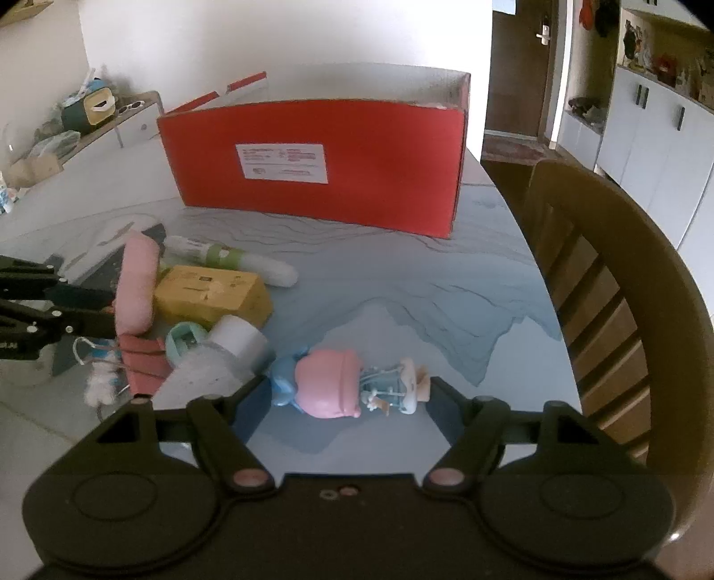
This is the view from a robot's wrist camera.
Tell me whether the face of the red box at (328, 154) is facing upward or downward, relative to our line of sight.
down
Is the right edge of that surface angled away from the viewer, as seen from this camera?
no
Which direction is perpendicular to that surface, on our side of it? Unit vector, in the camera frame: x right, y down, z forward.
x=-0.31, y=0.73, z=-0.61
